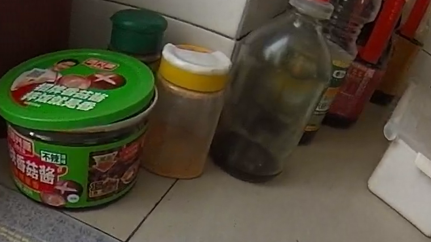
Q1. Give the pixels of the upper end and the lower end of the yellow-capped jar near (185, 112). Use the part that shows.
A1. (198, 46) and (172, 178)

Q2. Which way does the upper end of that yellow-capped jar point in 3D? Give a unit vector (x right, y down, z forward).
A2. [0.22, -0.88, -0.42]

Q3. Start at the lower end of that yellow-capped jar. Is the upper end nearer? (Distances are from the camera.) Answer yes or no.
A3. Yes

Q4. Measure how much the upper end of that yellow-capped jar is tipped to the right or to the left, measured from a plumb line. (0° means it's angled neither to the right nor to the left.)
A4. To the left by 3 degrees

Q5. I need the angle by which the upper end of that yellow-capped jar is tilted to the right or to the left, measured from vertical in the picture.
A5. To the right by 11 degrees

